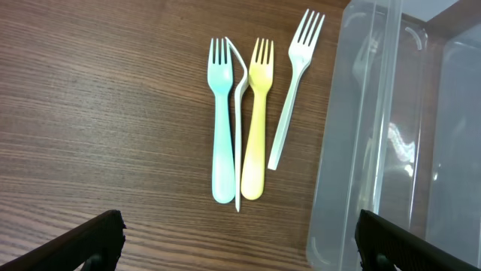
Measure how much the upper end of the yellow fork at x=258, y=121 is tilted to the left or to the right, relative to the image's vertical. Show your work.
Ends: upper x=264, y=39; lower x=251, y=199
Result: 5 degrees to the right
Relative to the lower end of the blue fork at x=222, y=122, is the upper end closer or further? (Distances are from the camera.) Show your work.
Ends: upper x=220, y=38; lower x=224, y=202
Axis, lower to upper (right, down, forward): (-0.03, -0.99, 0.11)
Result: further
